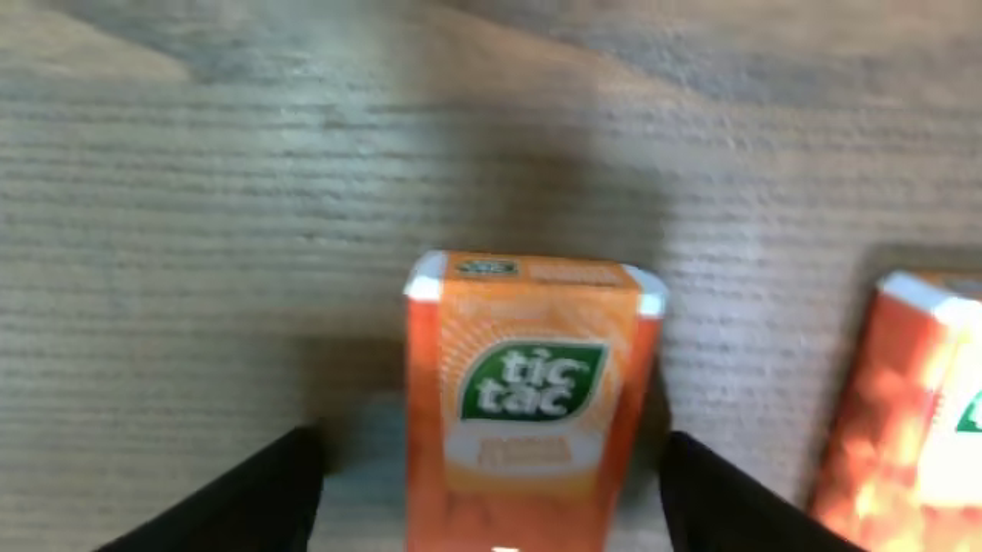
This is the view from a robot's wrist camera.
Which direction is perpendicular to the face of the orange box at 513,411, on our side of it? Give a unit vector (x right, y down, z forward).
(0.01, 0.32, -0.95)
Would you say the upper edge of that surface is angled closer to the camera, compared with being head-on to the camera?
yes
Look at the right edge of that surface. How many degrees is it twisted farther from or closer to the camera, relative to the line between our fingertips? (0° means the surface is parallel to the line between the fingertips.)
3° farther
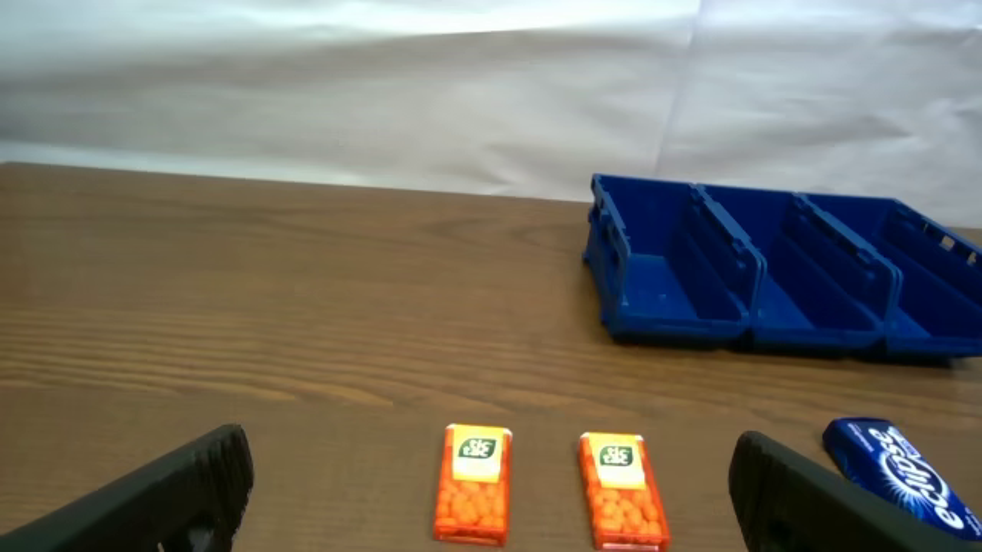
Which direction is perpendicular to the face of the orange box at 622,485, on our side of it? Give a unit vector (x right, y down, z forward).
(0.04, -0.82, -0.56)
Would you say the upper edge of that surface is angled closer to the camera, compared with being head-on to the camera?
no
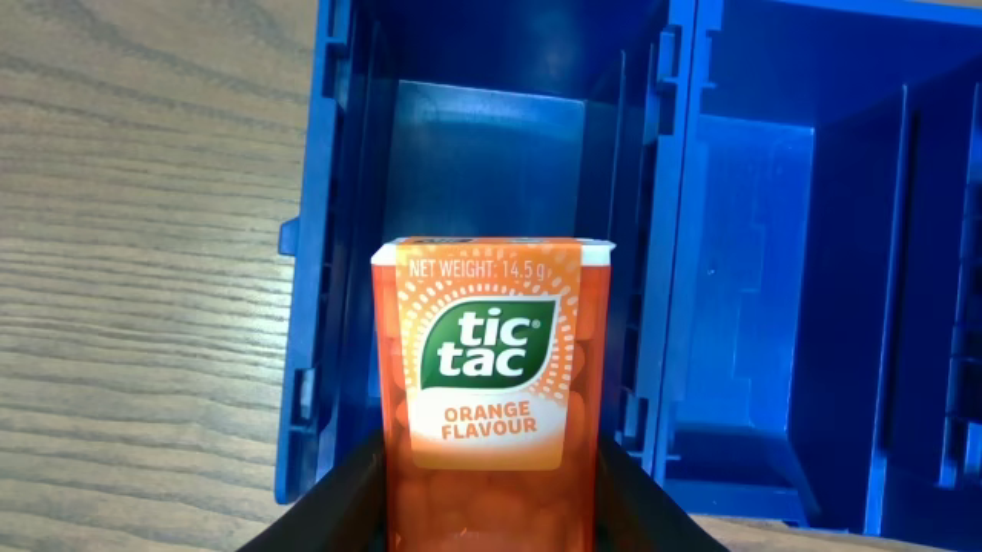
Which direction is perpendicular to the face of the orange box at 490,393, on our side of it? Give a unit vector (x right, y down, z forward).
(0.04, 0.11, -0.99)
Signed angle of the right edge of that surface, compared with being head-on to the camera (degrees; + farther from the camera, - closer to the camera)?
2
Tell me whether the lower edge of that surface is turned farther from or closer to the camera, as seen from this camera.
farther
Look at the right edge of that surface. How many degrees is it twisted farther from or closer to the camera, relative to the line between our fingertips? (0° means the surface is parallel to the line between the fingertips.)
5° farther
